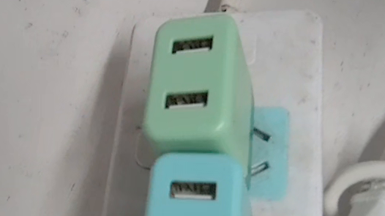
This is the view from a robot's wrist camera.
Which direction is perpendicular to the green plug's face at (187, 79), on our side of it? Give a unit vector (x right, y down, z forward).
(-0.20, -0.51, -0.84)
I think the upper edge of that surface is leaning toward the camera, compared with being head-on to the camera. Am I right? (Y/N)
N
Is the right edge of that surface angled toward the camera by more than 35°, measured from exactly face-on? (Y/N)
N
